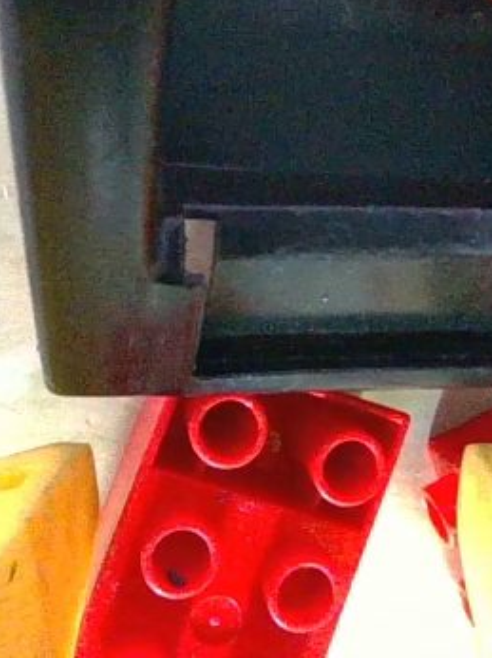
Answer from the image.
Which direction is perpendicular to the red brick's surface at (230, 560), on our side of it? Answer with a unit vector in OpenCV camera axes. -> (0.14, 0.16, -0.98)
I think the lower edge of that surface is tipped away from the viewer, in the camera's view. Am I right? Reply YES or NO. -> YES
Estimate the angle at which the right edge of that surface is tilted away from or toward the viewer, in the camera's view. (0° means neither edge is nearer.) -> away from the viewer by 8°
